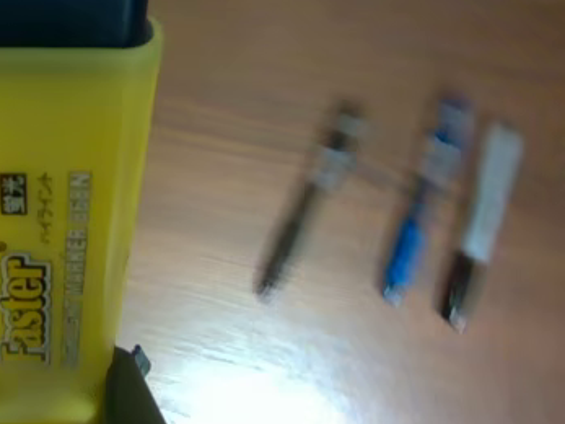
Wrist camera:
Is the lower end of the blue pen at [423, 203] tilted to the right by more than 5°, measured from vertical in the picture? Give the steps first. Ends: lower [386, 301]; upper [462, 100]
Result: Nope.
